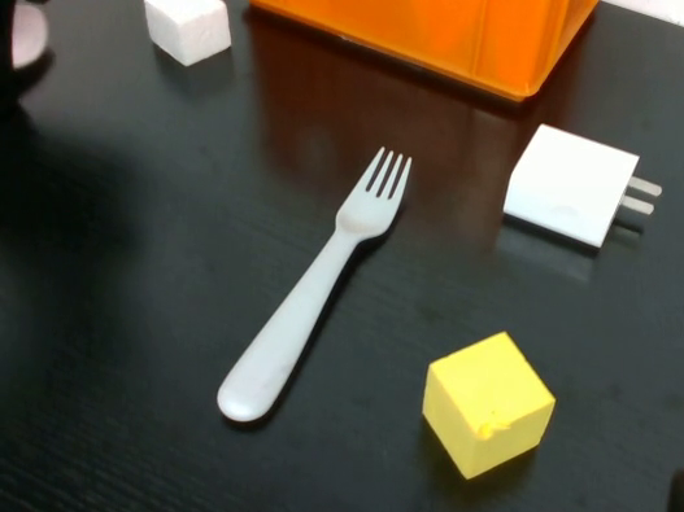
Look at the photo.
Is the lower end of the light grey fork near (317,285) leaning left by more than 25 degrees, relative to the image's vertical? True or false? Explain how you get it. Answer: Ends: lower (229,418); upper (404,155)
Result: True
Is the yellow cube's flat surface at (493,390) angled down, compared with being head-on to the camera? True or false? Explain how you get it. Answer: Normal (right, down, forward): [-0.01, -0.63, -0.77]
Result: False
